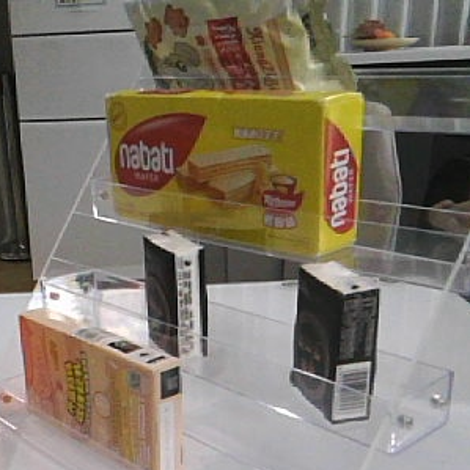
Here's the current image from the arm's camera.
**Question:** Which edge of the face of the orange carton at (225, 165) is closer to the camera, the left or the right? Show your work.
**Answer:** Normal (right, down, forward): [-0.66, 0.21, -0.72]
Result: right

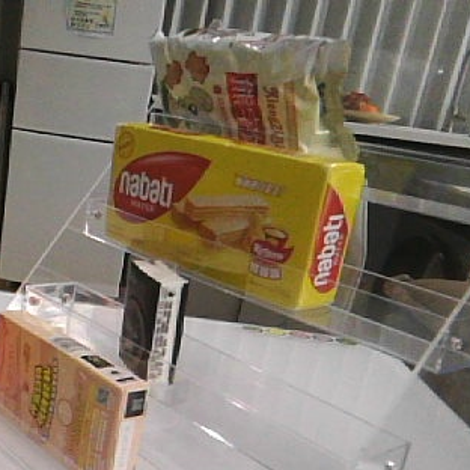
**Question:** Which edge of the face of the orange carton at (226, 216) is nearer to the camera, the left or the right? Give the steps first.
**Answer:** Normal (right, down, forward): [-0.64, 0.06, -0.76]
Result: right

